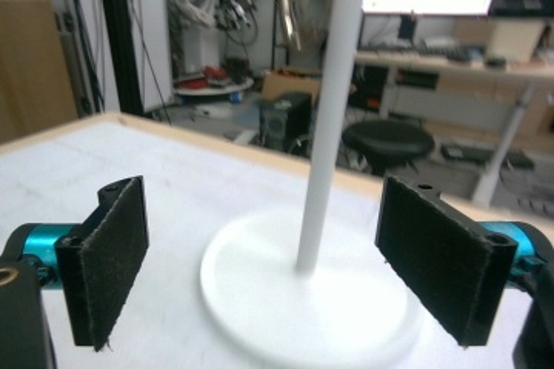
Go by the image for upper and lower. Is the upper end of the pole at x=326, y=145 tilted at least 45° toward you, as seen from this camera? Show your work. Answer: Ends: upper x=352, y=0; lower x=302, y=274
Axis, lower to upper (right, down, forward): x=0.09, y=-0.86, z=-0.50
Result: no
